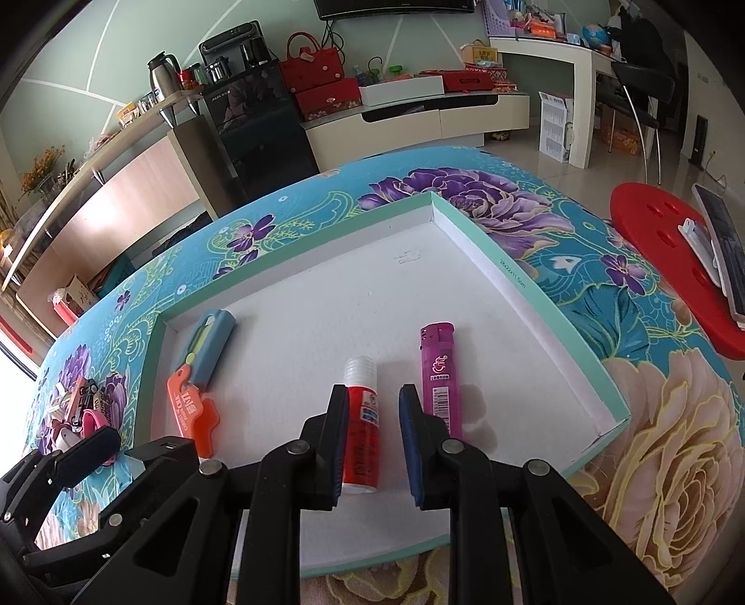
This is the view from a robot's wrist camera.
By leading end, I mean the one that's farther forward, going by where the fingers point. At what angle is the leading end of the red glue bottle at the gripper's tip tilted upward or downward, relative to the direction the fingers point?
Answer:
upward by 39°
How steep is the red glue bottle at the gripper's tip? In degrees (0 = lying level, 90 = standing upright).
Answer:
1°
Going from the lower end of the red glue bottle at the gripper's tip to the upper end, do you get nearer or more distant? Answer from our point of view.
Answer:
more distant
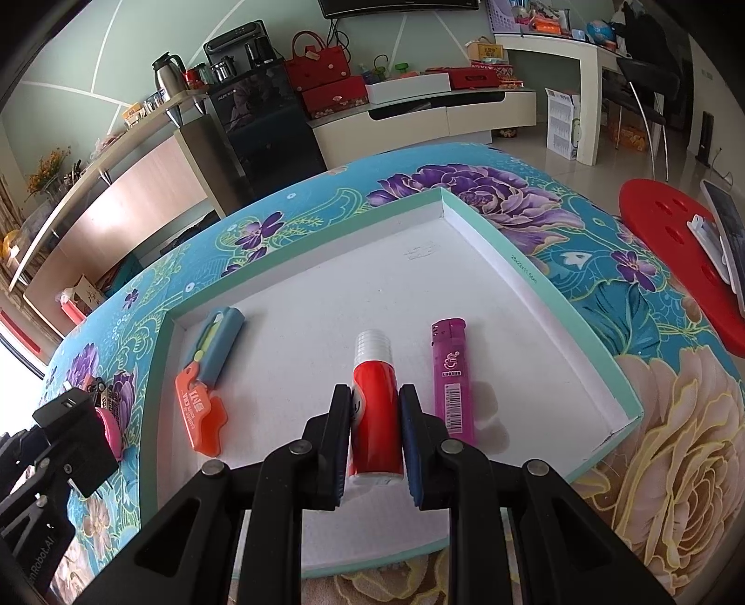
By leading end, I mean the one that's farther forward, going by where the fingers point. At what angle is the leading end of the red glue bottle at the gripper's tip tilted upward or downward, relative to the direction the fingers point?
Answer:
upward by 28°
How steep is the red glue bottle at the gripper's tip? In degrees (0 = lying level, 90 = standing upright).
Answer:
10°
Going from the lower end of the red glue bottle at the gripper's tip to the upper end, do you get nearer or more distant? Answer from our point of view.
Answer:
more distant
